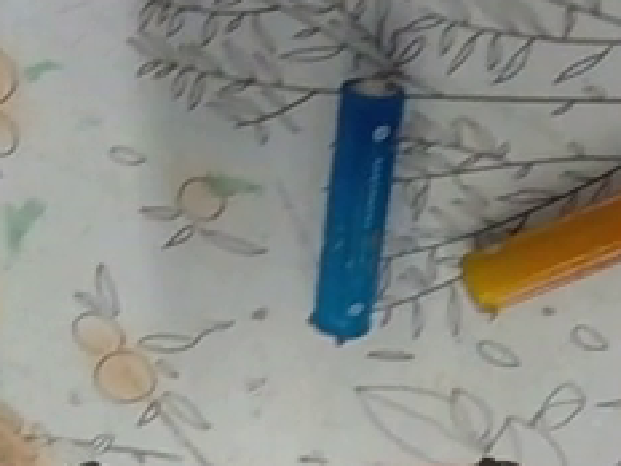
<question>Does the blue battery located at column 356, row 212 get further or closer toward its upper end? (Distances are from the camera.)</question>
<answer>Closer.</answer>
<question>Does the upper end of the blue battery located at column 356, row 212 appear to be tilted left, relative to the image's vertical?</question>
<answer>No.</answer>
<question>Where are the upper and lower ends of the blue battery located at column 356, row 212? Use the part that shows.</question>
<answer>column 376, row 79 and column 337, row 341</answer>
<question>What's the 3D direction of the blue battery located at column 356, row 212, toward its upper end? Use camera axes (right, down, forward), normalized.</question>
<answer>[0.11, -0.90, -0.43]</answer>
